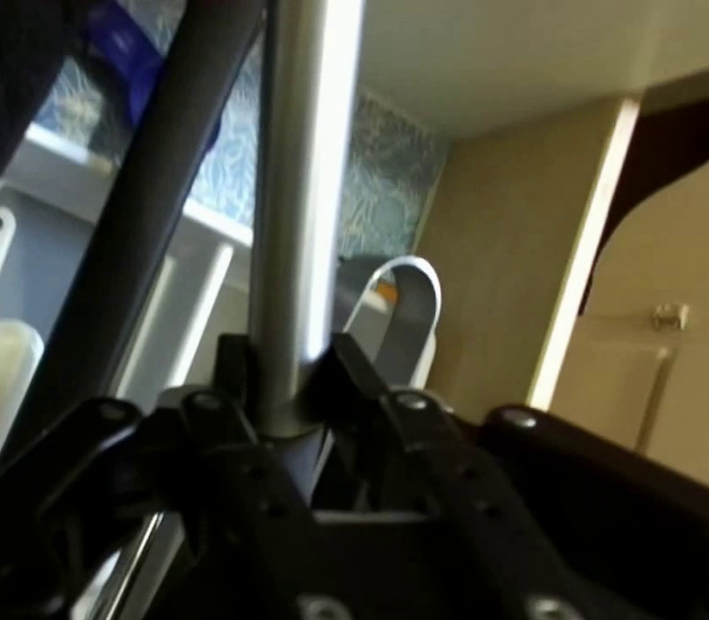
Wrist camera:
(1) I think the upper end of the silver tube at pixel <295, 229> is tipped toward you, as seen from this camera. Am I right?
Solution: Yes.
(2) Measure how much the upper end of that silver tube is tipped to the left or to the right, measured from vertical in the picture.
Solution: 4 degrees right.
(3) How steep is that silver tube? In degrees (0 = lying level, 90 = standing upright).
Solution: 20 degrees.
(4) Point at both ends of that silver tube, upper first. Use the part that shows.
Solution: <313, 0> and <279, 438>
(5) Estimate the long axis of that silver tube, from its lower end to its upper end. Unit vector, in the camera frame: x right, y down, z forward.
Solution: x=0.11, y=-0.93, z=-0.36
